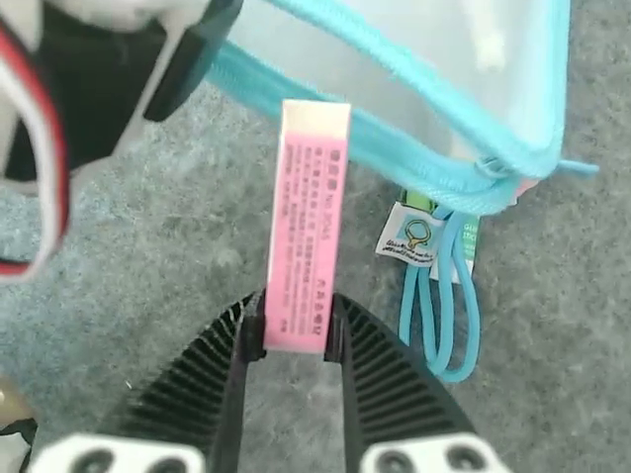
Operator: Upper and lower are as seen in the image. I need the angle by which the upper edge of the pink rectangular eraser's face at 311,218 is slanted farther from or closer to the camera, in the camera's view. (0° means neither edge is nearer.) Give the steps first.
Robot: Normal (right, down, forward): [0.00, 0.17, -0.98]
Result: Closer by 8°.
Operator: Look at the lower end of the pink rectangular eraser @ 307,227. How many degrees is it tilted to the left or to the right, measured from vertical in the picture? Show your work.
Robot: Ends: lower 297,351; upper 316,101
Result: Left by 4°.
